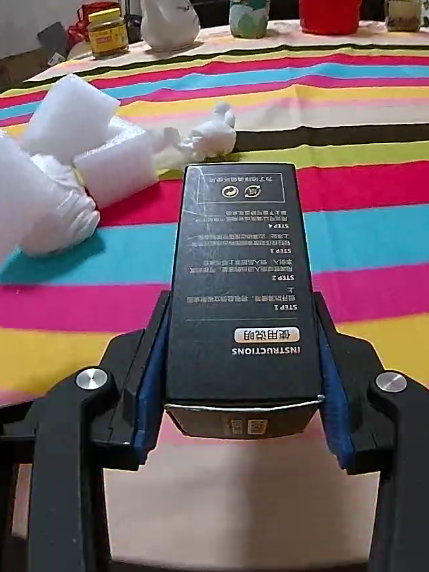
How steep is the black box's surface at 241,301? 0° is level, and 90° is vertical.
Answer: 13°
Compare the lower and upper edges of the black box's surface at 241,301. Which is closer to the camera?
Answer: Lower
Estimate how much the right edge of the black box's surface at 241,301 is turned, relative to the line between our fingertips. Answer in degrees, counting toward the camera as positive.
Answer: 1
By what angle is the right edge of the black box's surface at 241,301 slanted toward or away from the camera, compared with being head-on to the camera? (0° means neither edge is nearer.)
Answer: 0°
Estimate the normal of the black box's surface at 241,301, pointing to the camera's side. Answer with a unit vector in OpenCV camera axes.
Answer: [-0.05, -0.53, -0.84]
